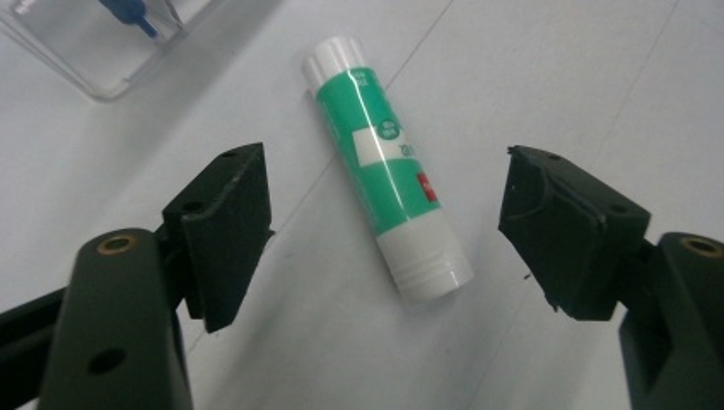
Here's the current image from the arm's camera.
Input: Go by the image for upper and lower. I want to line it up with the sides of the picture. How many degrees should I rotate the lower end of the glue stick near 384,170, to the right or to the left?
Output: turn it to the left by 25 deg
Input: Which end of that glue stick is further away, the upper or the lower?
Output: the upper end
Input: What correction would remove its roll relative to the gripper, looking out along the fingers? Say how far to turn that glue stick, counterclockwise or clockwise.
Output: turn it clockwise by 26 deg
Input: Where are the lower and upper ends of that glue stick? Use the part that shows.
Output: 442,295 and 324,40
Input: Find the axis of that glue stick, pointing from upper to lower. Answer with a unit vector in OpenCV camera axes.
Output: [0.40, 0.90, -0.16]
